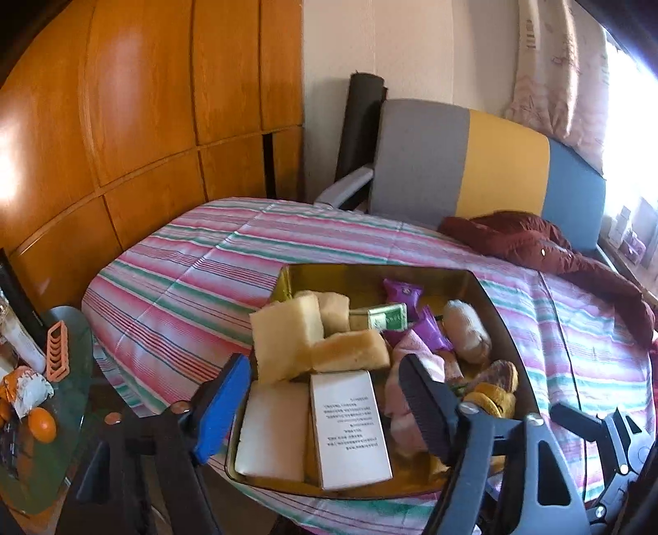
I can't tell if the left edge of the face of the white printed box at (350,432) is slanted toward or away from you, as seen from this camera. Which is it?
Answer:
Toward.
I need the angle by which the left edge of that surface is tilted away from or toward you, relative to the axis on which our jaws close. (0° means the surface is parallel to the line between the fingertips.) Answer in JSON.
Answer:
{"direction": "toward", "degrees": 3}
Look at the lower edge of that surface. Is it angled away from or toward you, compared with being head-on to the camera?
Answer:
Toward.
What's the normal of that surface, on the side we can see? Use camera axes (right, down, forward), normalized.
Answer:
(0.07, -0.80, -0.59)
